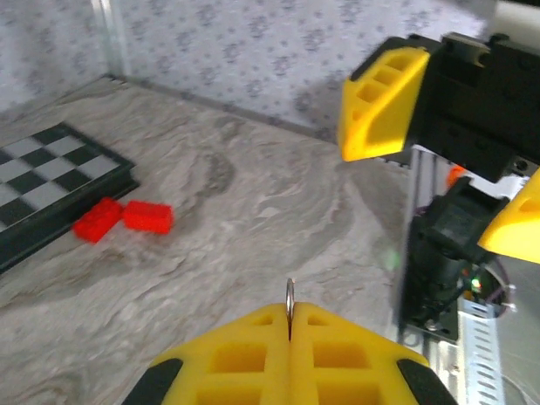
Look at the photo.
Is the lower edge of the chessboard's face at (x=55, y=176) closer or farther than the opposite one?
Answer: closer
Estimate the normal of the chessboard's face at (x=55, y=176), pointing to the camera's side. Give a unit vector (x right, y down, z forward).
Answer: (0.09, -0.72, -0.69)
